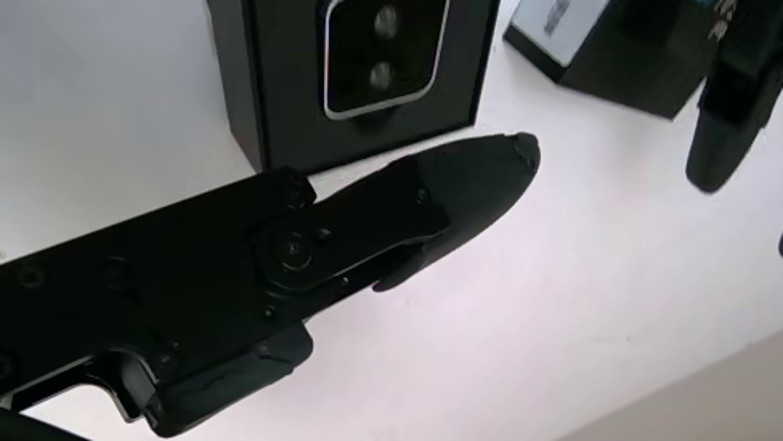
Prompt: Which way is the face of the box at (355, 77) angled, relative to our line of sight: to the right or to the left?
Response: right

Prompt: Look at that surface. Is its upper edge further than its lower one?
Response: nope

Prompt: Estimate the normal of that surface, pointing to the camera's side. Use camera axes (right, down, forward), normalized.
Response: [0.44, 0.64, -0.63]

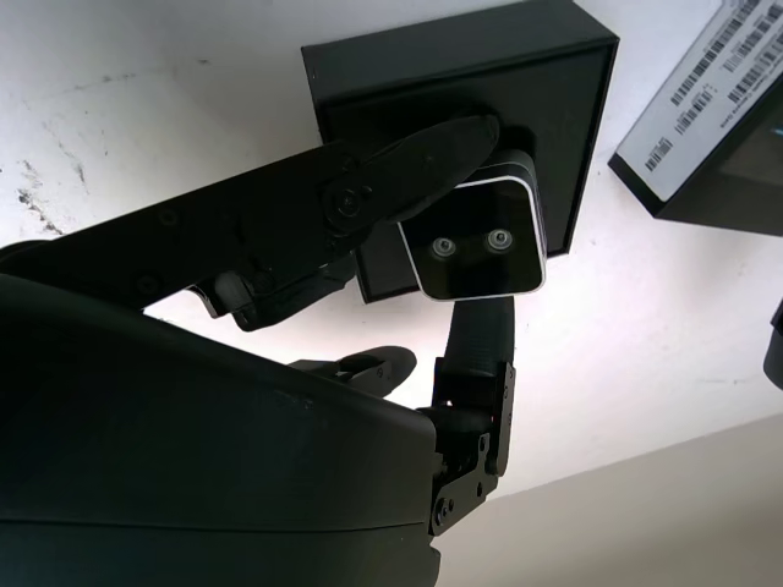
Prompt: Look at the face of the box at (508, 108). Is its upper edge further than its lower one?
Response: nope

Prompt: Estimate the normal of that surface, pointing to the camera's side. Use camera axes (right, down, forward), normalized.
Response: [0.22, 0.75, -0.62]

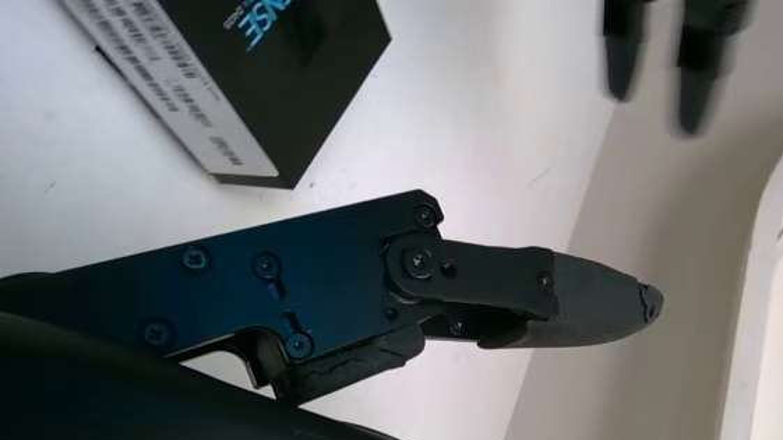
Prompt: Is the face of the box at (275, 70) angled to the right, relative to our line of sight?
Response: yep

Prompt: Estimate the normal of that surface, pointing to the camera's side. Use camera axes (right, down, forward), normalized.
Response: [0.86, 0.11, -0.50]

